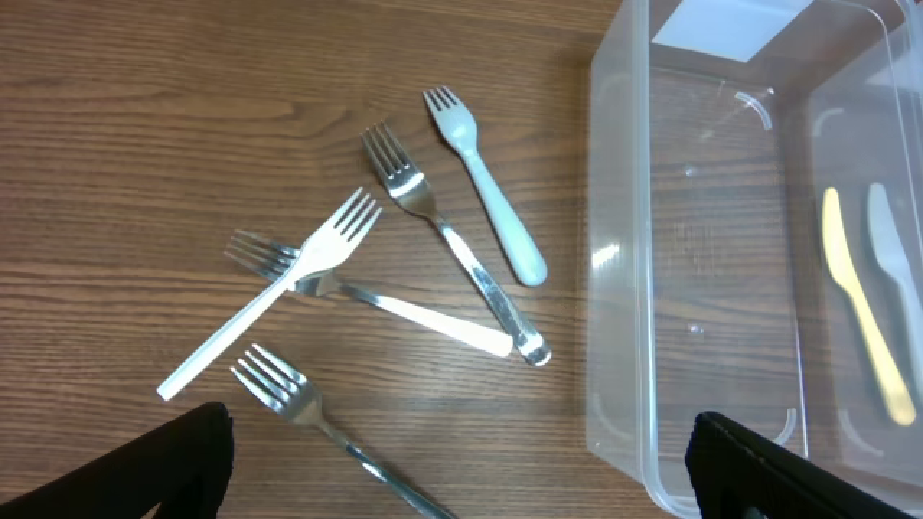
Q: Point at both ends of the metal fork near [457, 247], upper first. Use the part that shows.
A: [365, 130] and [546, 362]
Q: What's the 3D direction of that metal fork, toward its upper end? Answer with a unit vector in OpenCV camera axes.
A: [-0.61, -0.79, 0.07]
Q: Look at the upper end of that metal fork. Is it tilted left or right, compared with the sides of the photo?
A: Left.
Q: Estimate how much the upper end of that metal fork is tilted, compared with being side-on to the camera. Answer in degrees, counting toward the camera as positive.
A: -6
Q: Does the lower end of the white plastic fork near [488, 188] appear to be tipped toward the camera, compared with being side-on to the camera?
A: Yes.
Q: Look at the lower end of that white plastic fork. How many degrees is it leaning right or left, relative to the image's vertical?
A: 27° right.
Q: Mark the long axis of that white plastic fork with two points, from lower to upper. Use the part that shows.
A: [538, 285] and [435, 86]
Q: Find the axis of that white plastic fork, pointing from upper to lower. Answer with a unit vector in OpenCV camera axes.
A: [0.44, 0.89, -0.12]
